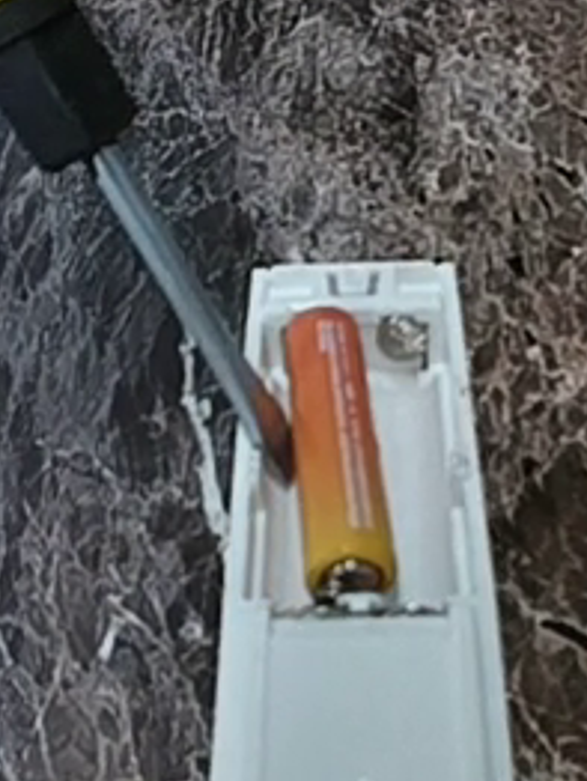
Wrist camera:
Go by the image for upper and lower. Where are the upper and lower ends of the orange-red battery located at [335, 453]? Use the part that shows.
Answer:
[315, 310] and [355, 596]
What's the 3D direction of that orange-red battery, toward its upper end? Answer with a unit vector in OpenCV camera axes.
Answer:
x=-0.08, y=-0.71, z=0.70
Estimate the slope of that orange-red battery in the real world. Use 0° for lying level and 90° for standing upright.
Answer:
20°
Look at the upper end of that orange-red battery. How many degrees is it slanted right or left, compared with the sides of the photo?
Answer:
Left by 8°
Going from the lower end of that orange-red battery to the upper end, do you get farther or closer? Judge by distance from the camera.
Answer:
Farther
